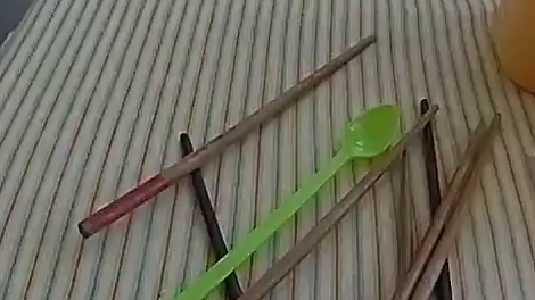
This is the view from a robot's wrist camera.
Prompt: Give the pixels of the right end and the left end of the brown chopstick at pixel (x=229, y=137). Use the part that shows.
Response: (x=375, y=36) and (x=80, y=232)

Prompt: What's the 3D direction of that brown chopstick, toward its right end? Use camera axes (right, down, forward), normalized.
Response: (0.65, -0.48, 0.59)

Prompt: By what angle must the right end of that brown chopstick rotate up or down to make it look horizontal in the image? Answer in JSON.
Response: {"turn": "down", "degrees": 33}

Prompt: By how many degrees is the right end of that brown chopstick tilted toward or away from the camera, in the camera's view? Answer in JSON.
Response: {"direction": "away", "degrees": 37}

